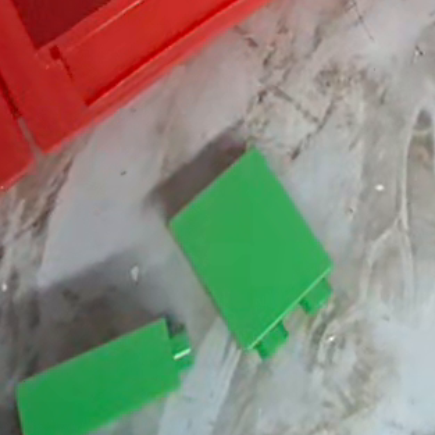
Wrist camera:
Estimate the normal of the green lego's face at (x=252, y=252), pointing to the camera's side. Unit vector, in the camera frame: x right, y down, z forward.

[0.04, -0.11, -0.99]

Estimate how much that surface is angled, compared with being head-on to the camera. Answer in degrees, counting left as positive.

-4

